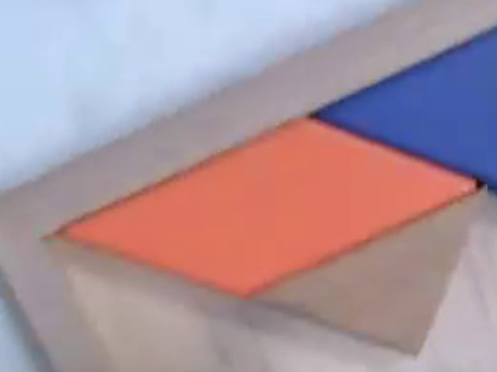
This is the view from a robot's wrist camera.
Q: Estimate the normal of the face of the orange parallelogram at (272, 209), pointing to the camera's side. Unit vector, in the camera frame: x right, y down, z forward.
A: (0.01, -0.03, -1.00)
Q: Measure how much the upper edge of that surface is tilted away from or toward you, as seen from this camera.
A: 0°
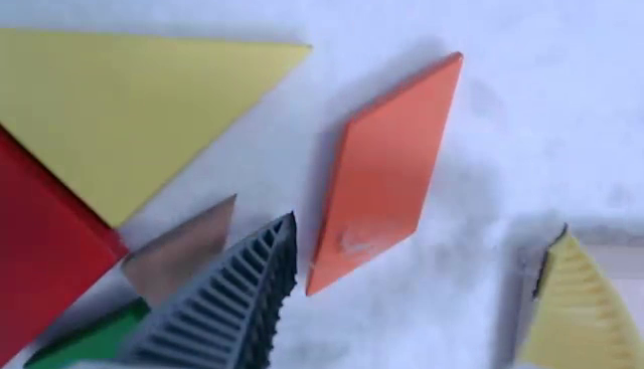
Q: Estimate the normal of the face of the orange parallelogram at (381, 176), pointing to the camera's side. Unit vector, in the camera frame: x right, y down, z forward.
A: (0.29, 0.36, -0.89)
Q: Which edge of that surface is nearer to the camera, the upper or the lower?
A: the upper edge
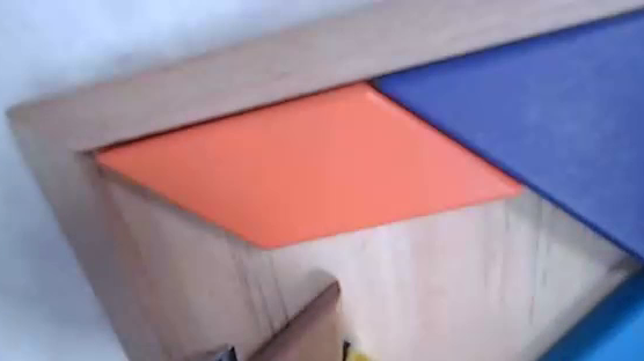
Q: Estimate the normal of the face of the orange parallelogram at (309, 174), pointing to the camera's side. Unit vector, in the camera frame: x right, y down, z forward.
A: (0.02, 0.35, -0.94)
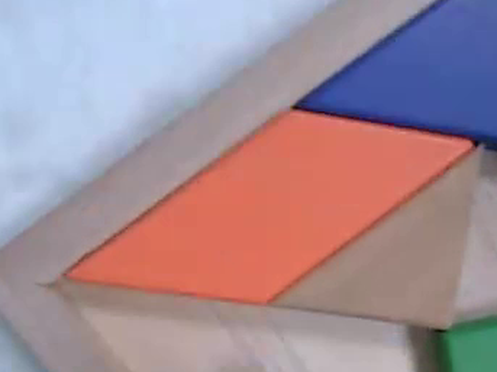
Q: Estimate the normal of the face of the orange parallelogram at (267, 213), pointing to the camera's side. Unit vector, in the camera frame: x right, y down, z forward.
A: (-0.01, -0.11, -0.99)
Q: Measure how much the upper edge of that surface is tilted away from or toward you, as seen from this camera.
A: 4° away from me
